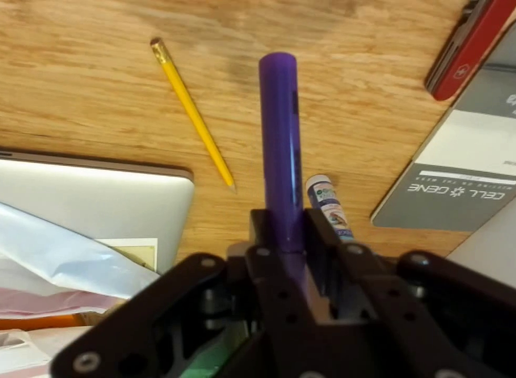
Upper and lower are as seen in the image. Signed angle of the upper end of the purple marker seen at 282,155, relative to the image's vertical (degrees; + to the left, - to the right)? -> 2
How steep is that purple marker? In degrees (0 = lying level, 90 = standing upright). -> 50 deg.
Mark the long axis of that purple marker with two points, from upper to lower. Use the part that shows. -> 278,52 and 286,253
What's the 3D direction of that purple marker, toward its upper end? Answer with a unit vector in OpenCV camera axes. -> [-0.04, -1.00, 0.07]
